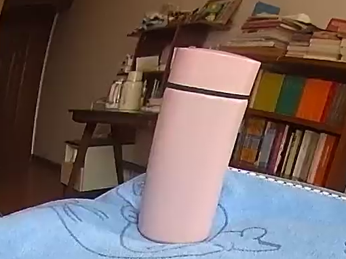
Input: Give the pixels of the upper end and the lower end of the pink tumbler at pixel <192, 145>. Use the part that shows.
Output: <226, 52> and <165, 242>
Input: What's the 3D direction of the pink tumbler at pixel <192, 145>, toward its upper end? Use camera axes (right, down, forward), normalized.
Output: (0.22, -0.96, -0.18)
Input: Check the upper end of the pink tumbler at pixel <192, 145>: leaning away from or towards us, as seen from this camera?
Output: towards us
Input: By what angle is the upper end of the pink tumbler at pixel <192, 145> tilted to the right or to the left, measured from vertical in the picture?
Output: 18° to the right
